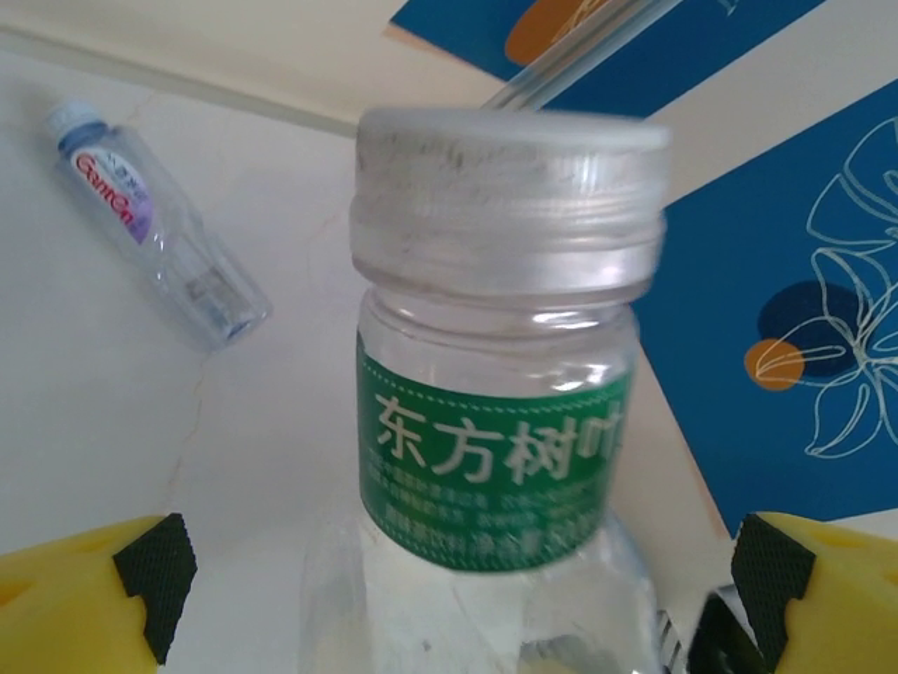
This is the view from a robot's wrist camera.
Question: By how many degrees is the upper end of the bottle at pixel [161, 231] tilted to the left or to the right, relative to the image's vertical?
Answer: 39 degrees to the left

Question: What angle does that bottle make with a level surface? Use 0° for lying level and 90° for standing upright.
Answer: 3 degrees

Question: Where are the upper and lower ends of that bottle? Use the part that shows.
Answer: [60, 105] and [244, 335]

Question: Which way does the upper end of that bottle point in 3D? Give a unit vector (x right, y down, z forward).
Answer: x=-0.55, y=-0.80, z=-0.24

